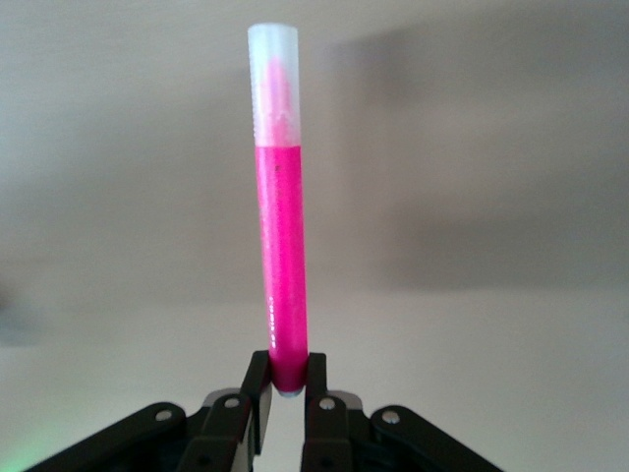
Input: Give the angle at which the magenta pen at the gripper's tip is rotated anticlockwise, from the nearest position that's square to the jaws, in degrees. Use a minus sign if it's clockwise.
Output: 0
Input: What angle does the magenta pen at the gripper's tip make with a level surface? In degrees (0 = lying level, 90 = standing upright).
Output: 17°
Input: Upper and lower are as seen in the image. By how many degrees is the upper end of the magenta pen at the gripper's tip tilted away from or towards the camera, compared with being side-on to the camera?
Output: towards the camera by 14°
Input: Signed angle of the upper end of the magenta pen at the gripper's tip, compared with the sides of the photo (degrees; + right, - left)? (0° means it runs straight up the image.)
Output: -2
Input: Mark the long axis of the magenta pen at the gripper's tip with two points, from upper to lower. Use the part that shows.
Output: (x=272, y=24) and (x=288, y=395)
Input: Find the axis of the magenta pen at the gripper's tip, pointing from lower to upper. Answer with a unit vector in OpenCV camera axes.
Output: (-0.02, -0.97, -0.25)
